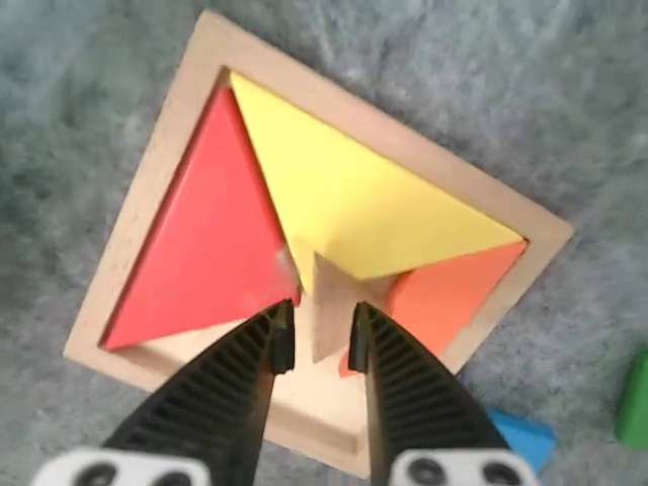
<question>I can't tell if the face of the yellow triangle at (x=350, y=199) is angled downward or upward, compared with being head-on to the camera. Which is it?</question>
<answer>downward</answer>
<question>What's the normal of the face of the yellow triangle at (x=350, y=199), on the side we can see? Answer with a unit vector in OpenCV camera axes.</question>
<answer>(-0.01, 0.40, -0.92)</answer>
